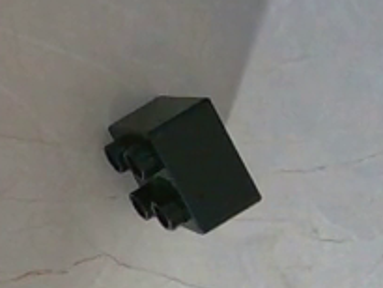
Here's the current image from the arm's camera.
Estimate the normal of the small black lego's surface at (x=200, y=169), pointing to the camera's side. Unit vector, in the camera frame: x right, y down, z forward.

[0.40, 0.06, -0.91]

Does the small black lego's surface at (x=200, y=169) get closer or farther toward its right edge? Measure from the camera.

farther

